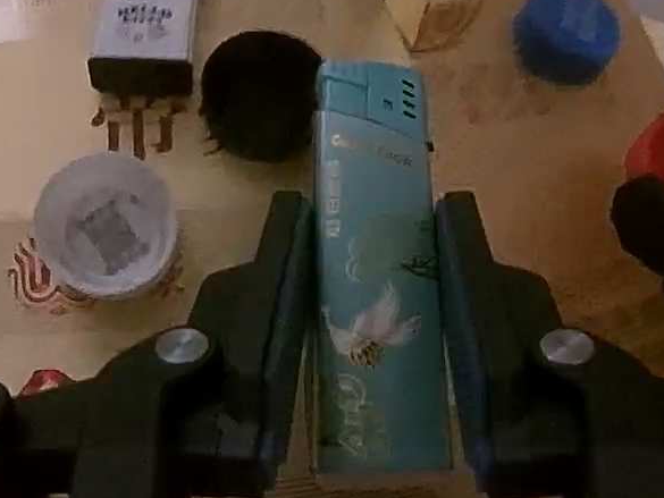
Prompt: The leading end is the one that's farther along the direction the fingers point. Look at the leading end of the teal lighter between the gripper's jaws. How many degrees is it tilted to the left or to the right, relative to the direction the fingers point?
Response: 3° left

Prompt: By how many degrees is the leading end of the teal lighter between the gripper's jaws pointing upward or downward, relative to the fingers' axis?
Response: 36° up

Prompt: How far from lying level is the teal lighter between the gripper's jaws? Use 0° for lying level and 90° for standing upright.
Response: 1°

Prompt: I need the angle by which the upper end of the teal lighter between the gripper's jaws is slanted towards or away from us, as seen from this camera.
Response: 21° away

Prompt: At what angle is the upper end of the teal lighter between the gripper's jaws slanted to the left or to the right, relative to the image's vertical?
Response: 3° left

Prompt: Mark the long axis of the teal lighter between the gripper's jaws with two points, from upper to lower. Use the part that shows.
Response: (x=364, y=60) and (x=386, y=475)

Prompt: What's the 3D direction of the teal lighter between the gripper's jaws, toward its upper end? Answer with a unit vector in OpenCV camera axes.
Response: [-0.02, -0.93, 0.36]

